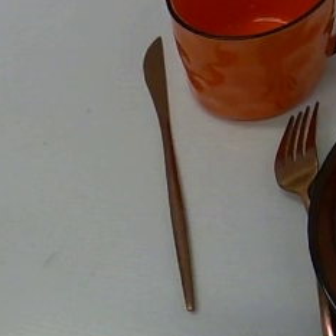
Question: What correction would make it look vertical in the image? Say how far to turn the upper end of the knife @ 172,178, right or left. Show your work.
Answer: Ends: upper 150,39; lower 192,310
Result: Turn it 9° right

